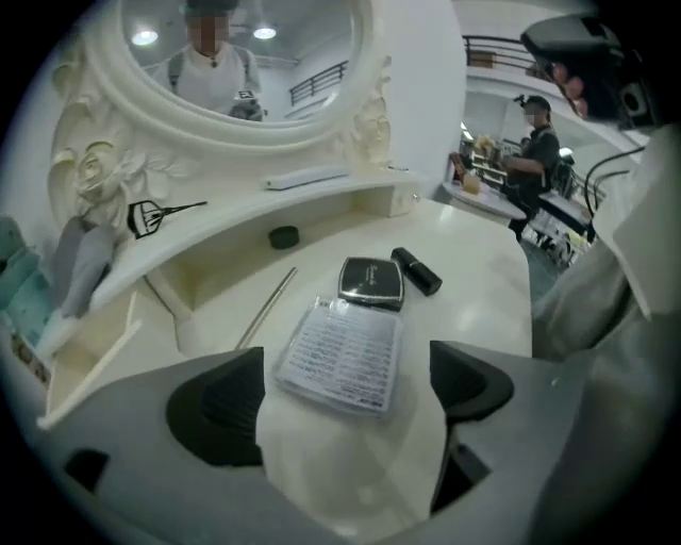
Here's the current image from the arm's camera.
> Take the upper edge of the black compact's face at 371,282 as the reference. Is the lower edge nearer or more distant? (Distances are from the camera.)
nearer
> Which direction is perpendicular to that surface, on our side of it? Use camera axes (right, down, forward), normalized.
(-0.04, -0.75, -0.66)
